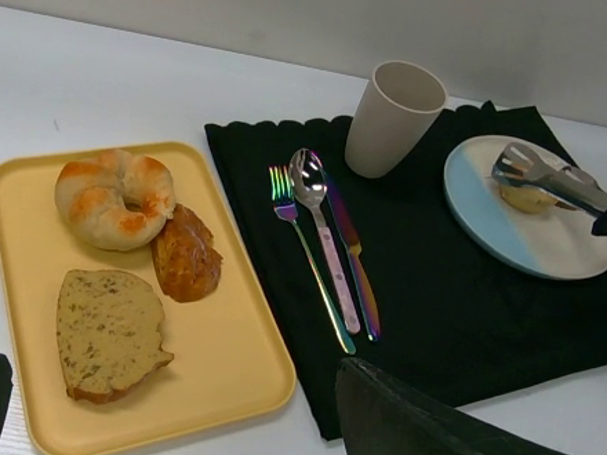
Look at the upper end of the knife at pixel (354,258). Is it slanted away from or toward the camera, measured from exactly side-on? away from the camera
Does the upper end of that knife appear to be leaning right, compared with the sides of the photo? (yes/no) no
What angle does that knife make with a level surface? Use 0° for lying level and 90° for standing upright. 1 degree
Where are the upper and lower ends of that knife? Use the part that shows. (329,177) and (379,340)
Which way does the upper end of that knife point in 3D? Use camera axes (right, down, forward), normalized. x=-0.21, y=-0.78, z=0.59
